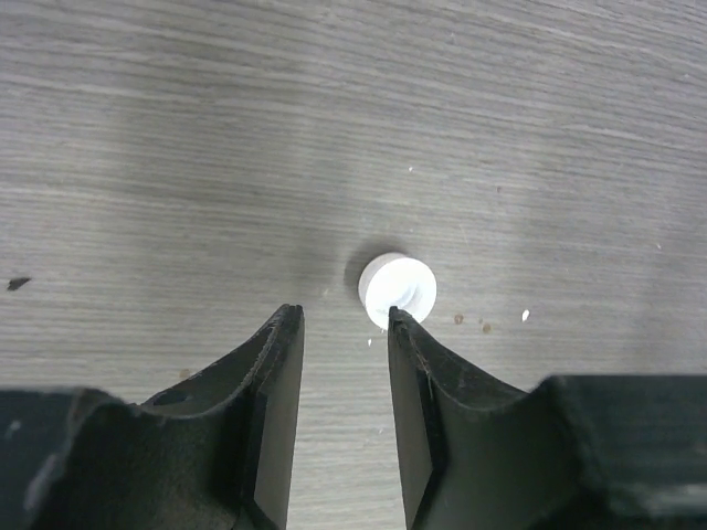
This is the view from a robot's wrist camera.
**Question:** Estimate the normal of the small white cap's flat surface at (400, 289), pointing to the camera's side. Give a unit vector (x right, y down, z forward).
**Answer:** [0.21, 0.31, -0.92]

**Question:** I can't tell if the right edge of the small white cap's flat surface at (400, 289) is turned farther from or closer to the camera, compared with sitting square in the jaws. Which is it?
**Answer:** farther

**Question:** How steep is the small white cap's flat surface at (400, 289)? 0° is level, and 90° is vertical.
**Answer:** 3 deg

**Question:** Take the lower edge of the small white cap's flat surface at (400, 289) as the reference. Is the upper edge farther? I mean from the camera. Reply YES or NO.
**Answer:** NO

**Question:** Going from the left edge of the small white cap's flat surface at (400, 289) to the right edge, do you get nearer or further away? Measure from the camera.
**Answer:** further away

